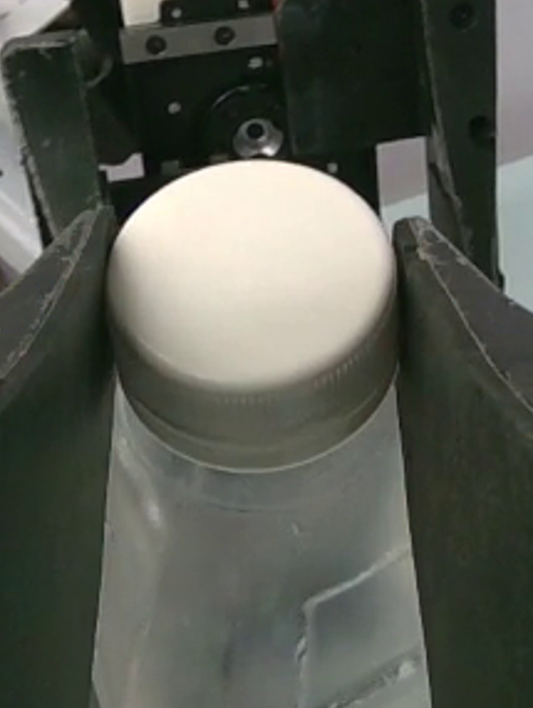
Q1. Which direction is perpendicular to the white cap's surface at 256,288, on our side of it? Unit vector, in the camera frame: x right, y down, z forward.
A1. (-0.04, -0.55, -0.83)

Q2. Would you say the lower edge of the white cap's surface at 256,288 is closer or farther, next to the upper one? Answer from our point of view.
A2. closer

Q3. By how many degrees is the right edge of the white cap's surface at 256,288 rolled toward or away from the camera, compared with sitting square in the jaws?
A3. 1 degree toward

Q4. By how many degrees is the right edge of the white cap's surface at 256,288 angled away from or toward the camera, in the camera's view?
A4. 3 degrees toward

